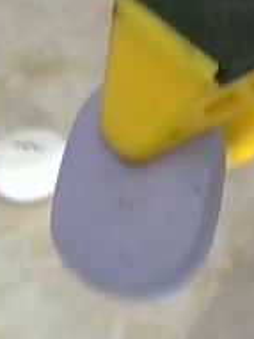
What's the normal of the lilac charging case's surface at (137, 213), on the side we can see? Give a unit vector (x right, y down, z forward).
[-0.28, -0.22, -0.93]
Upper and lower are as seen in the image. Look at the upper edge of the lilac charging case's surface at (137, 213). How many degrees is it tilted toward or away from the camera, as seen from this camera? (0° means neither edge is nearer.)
Away from the camera by 10 deg.
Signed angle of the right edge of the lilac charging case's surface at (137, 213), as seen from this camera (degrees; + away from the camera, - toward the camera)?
-16
